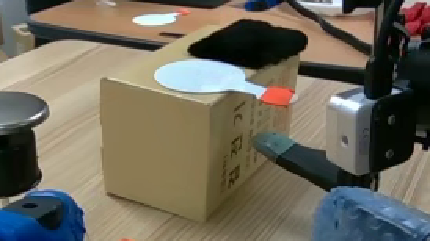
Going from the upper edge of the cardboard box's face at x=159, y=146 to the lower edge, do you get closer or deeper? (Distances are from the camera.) Deeper
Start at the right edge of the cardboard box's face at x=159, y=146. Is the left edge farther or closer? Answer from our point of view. Farther
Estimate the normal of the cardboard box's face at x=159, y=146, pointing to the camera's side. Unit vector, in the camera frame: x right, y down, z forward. [-0.44, 0.35, -0.83]
